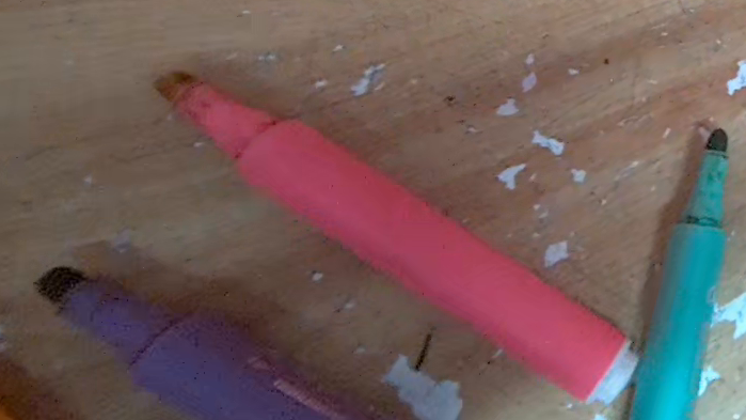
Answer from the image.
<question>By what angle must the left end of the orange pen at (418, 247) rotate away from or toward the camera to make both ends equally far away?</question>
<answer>turn it toward the camera by 12 degrees</answer>
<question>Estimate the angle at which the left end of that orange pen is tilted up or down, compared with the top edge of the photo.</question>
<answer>up by 33 degrees</answer>
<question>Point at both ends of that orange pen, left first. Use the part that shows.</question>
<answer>(161, 78) and (626, 384)</answer>
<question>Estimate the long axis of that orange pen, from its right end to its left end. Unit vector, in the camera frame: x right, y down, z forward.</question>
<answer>x=-0.75, y=-0.61, z=0.26</answer>
